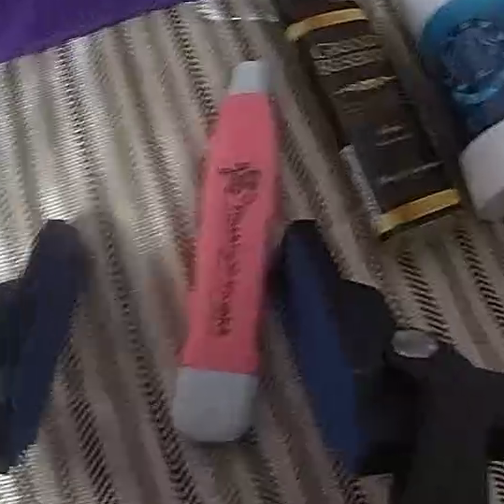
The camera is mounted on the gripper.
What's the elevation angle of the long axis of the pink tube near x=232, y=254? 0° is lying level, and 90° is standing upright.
3 degrees

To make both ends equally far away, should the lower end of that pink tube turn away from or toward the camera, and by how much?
turn it away from the camera by 16 degrees

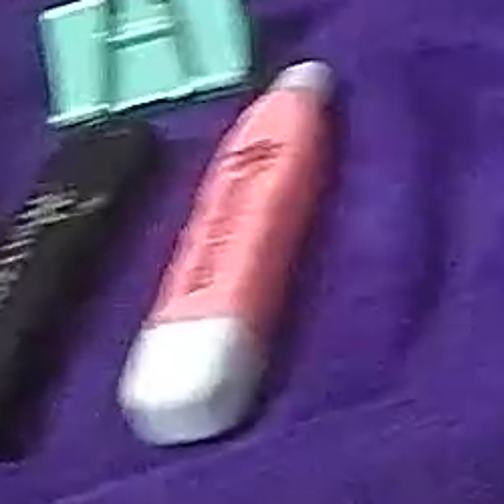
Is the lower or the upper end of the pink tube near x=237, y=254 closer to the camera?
the lower end

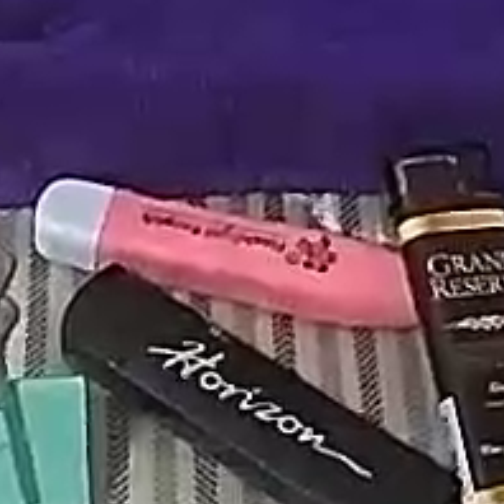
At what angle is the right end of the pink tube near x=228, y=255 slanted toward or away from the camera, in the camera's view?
toward the camera by 3 degrees

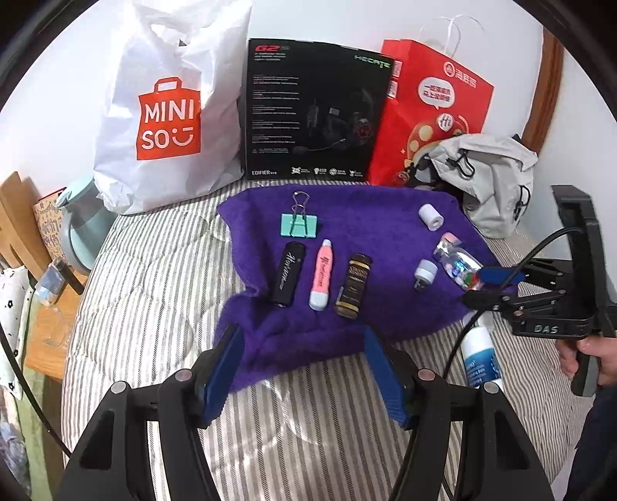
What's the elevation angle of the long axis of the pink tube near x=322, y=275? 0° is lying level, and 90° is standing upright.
1 degree

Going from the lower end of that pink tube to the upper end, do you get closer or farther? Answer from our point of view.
farther

